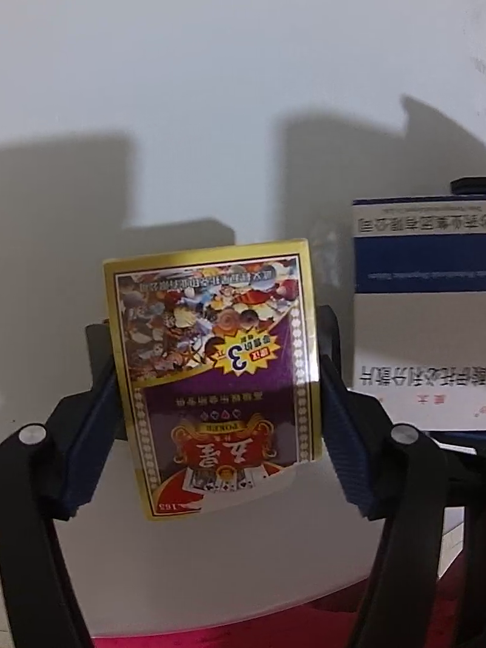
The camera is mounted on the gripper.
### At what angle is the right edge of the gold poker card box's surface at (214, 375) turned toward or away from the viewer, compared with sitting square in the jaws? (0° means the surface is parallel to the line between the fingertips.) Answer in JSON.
{"direction": "toward", "degrees": 1}

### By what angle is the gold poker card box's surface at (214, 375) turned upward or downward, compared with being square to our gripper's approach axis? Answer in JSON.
{"direction": "up", "degrees": 18}

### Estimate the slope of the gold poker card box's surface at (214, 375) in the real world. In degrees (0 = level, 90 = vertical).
1°.

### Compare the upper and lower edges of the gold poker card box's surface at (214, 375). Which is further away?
Lower.

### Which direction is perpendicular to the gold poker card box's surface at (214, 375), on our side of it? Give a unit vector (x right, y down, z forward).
[0.06, 0.11, -0.99]

